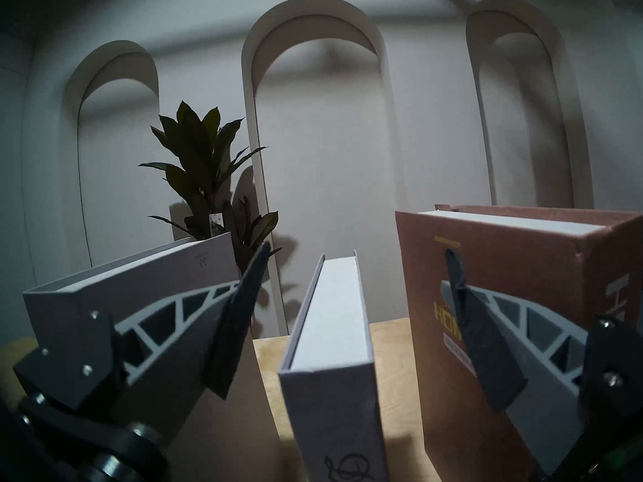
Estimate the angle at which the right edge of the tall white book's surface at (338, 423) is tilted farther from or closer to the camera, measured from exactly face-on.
2 degrees closer

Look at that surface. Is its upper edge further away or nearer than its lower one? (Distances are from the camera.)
Nearer

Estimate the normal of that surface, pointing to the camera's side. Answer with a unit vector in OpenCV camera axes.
(-0.09, 0.19, -0.98)

